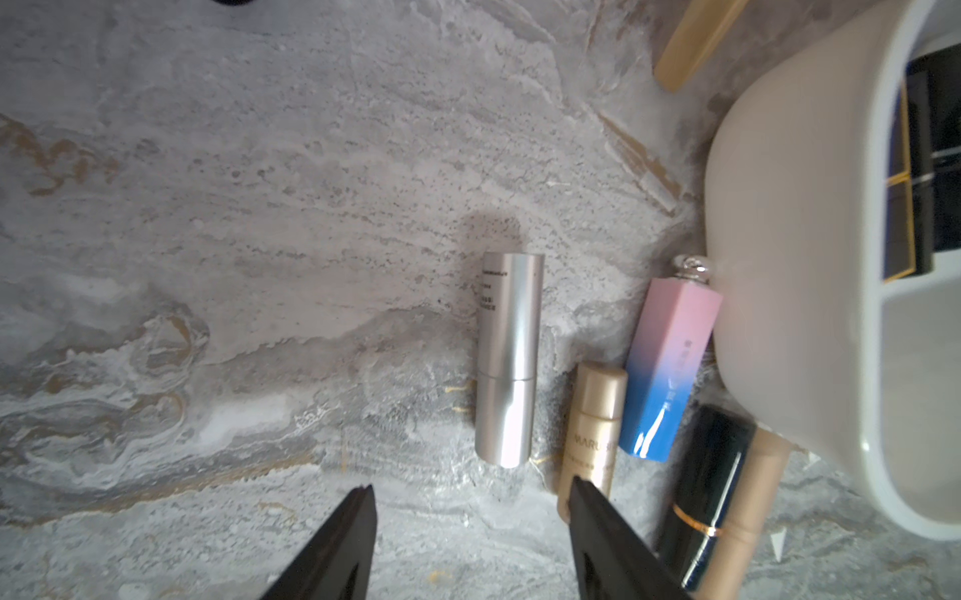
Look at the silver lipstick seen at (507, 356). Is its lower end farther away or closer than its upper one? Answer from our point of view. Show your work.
Ends: lower (500, 467); upper (514, 252)
Axis, upper to lower (right, down, forward): [-0.06, 0.99, 0.10]
Result: farther away
